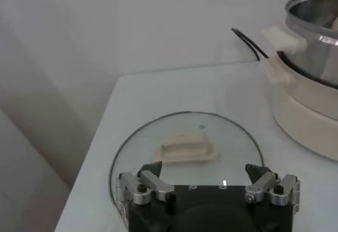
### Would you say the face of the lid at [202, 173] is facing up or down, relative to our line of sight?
Up

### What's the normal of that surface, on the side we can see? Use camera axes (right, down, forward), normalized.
(-0.12, -0.74, -0.66)

